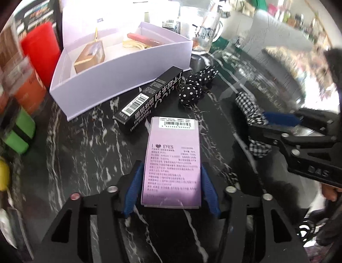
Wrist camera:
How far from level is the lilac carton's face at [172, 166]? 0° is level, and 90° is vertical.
1 degree.
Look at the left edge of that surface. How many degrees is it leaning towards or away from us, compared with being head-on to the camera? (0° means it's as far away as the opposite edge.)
Towards by 4 degrees.
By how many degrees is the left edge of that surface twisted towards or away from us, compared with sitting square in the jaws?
Towards by 3 degrees.
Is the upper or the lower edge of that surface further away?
Upper.
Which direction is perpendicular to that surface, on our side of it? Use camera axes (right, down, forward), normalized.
[0.06, -0.51, -0.86]
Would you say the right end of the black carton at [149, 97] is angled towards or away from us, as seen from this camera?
Away.
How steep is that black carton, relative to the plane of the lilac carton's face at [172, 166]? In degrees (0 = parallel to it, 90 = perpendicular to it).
1 degree.
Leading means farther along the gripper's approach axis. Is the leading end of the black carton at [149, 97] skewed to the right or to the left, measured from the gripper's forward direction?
Right.
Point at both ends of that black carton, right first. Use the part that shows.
[181, 68] and [119, 128]
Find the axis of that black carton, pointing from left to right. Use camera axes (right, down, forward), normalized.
[0.53, -0.72, 0.45]
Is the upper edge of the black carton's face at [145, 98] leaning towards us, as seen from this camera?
No.
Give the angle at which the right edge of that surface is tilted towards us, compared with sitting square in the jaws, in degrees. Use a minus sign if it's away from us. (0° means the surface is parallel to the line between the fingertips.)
-4
